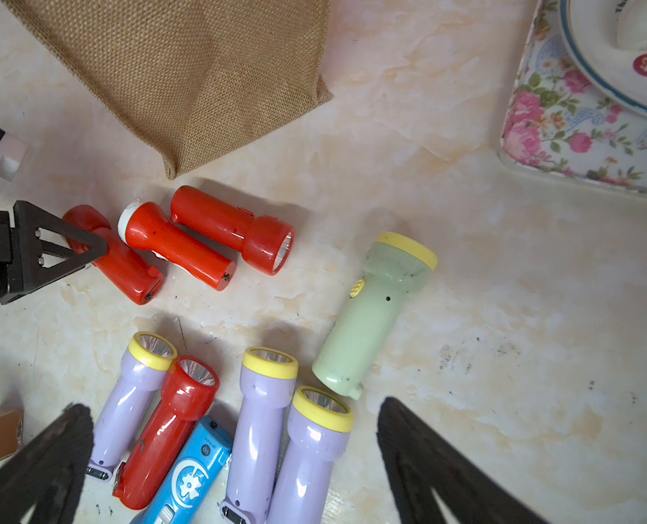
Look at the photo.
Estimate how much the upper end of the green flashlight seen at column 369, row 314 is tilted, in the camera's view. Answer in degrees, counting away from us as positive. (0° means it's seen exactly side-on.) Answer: 0
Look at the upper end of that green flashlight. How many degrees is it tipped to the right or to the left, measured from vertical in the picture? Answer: To the right by 30 degrees.
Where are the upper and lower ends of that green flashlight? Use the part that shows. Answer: column 413, row 240 and column 327, row 386
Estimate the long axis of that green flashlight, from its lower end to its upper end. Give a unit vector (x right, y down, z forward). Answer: (0.51, -0.86, 0.06)
